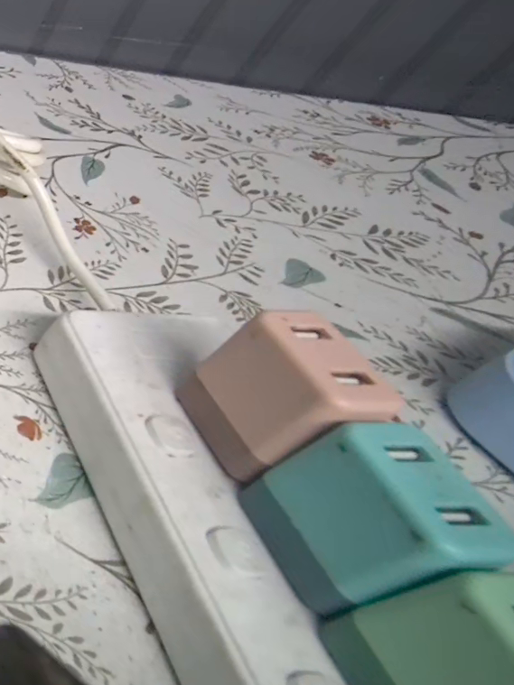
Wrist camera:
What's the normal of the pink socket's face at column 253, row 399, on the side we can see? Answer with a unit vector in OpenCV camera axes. [-0.68, 0.03, -0.73]
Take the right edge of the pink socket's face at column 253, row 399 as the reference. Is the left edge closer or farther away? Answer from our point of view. farther away
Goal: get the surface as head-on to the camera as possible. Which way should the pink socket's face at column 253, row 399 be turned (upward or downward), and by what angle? turn it 4 deg up
